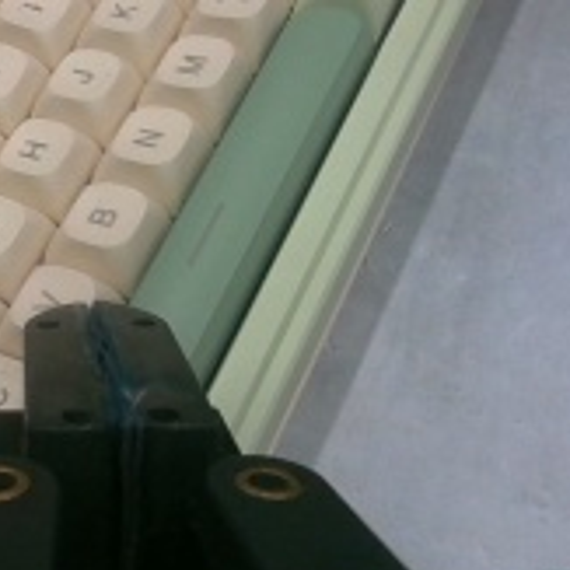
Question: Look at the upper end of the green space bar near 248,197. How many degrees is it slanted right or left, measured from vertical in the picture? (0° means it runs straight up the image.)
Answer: Right by 28°

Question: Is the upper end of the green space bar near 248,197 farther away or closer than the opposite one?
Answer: Farther away

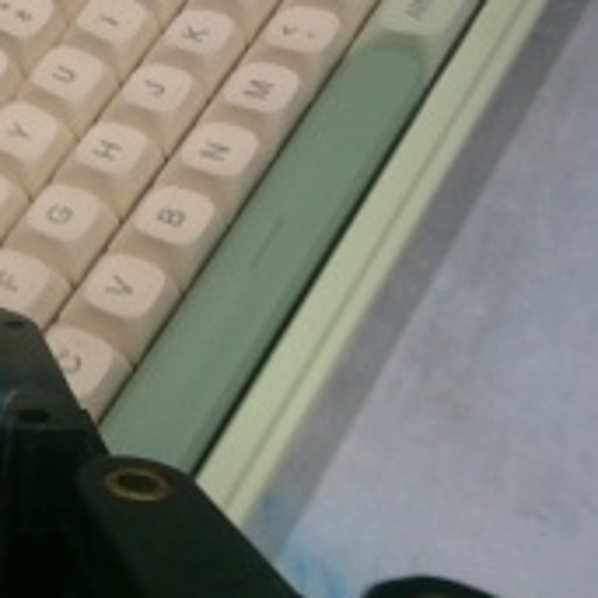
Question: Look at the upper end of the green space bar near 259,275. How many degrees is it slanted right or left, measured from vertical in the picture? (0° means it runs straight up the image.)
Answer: Right by 32°

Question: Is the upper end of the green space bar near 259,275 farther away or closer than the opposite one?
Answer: Farther away

